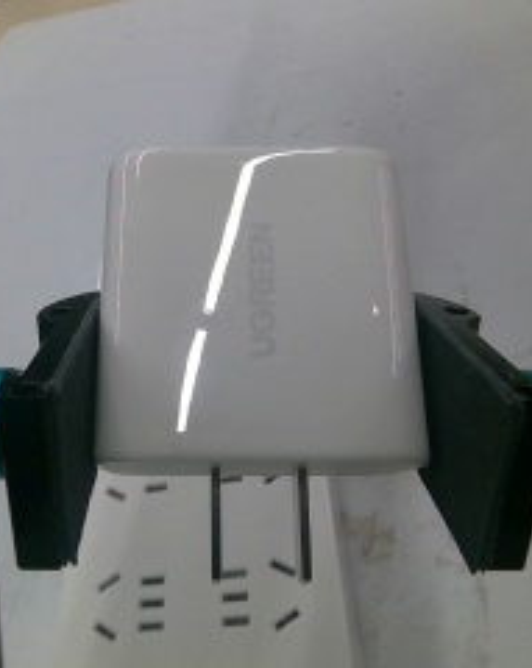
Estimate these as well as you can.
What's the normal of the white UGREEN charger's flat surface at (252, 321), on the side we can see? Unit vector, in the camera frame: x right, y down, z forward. [0.04, -0.26, -0.96]
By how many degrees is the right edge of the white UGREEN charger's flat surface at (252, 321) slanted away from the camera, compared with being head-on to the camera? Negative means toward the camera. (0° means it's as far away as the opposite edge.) 1
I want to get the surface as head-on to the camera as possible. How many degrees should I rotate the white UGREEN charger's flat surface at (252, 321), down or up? Turn it 17° down
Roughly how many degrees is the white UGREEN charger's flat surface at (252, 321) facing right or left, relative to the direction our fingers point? 5° left
